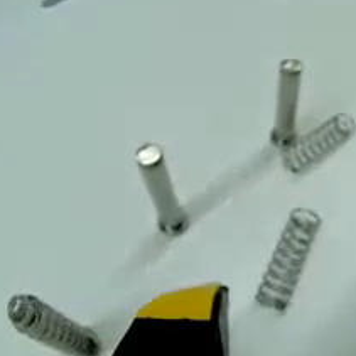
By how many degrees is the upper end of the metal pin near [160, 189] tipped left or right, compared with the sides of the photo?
left by 21°

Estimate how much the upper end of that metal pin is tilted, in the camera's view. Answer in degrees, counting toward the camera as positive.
54

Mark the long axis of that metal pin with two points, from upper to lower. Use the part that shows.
[144, 144] and [178, 233]

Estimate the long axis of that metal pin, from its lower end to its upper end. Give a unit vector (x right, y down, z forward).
[-0.17, -0.59, -0.79]

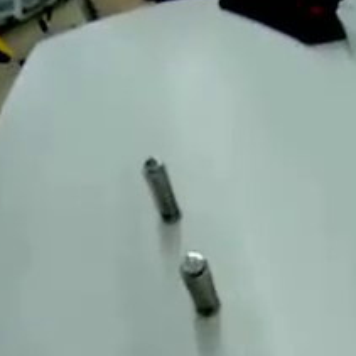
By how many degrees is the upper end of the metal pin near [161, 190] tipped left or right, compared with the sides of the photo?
left by 20°

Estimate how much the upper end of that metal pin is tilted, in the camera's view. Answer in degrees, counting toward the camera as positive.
45

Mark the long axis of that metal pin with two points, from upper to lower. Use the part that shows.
[150, 158] and [173, 222]

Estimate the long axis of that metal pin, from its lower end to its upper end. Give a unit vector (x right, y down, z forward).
[-0.21, -0.69, -0.69]

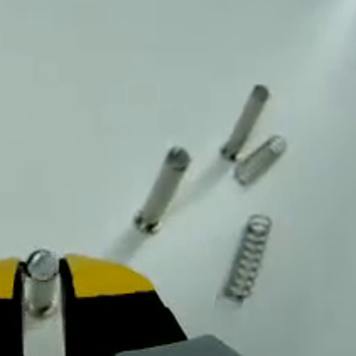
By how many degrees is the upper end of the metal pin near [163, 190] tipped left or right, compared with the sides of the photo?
right by 26°

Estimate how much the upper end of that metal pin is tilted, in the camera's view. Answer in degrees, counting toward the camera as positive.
51

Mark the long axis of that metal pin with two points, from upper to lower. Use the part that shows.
[183, 148] and [142, 230]

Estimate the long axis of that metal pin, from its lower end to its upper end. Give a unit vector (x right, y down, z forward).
[0.31, -0.61, -0.73]

